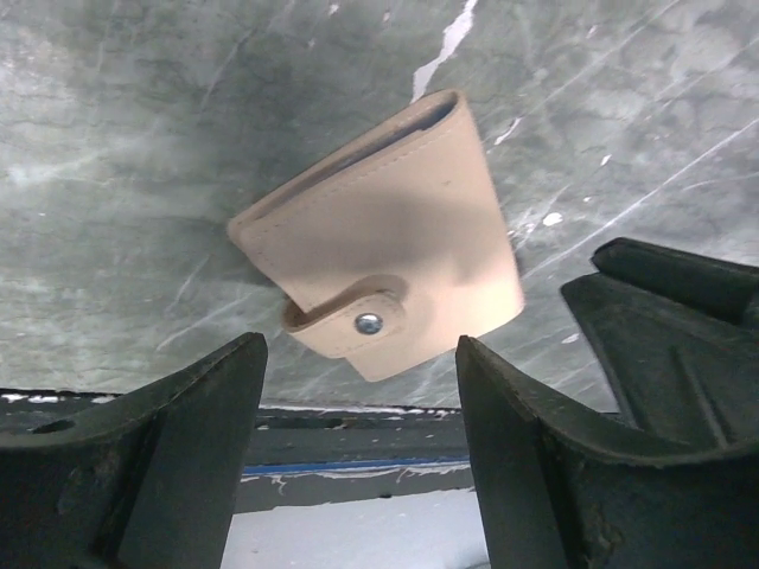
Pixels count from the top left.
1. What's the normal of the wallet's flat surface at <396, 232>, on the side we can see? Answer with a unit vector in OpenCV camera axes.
(0.26, 0.68, -0.68)
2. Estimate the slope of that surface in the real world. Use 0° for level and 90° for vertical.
2°
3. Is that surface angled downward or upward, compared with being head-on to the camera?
Down
